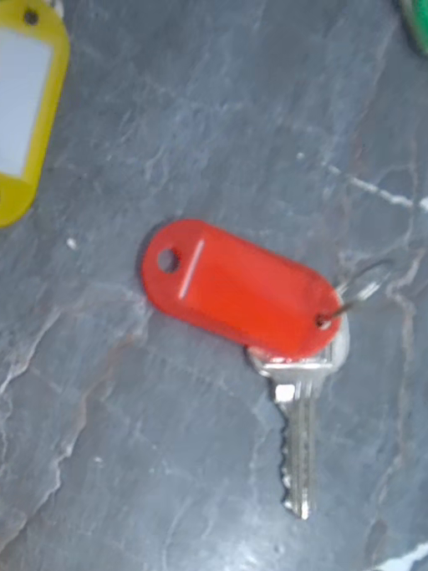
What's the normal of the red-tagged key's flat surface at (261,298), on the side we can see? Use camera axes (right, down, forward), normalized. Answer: x=0.48, y=-0.28, z=-0.83
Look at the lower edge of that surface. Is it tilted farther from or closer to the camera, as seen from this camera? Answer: closer
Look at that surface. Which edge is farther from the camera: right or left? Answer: right
